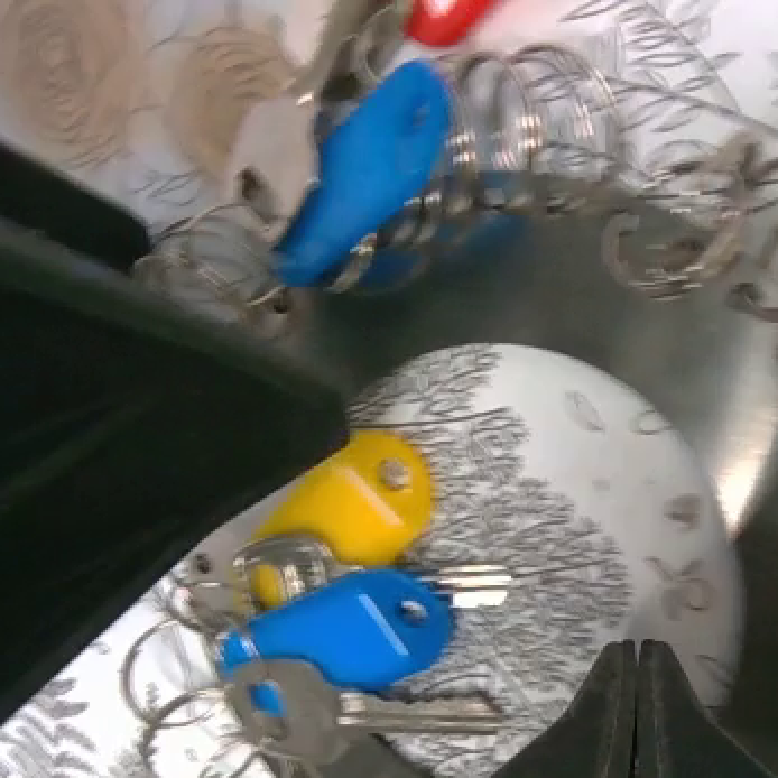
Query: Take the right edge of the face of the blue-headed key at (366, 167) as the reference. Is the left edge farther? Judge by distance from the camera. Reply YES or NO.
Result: YES
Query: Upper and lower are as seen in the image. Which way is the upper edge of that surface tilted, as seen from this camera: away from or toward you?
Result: Away
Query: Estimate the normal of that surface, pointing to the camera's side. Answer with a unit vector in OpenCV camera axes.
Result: [-0.81, -0.22, -0.54]
